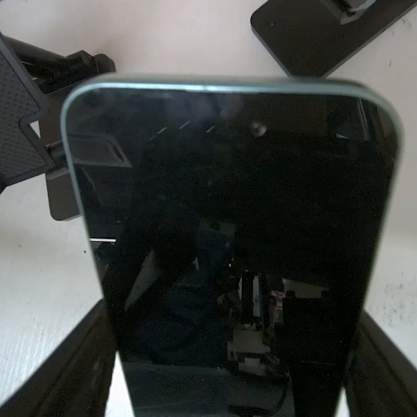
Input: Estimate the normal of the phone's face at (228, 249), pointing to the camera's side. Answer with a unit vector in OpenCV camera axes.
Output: x=-0.16, y=0.57, z=-0.80
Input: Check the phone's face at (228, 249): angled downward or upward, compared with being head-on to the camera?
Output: downward
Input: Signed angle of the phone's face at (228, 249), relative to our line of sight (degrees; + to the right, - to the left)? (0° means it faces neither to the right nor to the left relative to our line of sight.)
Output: -8
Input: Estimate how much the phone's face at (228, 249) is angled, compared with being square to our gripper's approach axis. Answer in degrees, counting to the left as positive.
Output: 6
